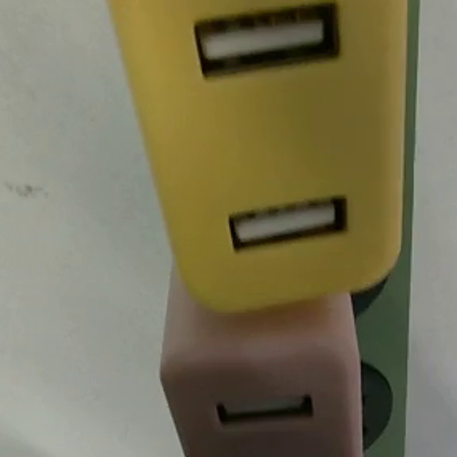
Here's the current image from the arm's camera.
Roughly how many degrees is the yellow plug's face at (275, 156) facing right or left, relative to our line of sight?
Right by 7°
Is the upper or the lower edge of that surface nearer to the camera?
The upper edge
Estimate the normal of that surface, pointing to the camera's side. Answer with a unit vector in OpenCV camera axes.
(0.05, 0.52, -0.85)
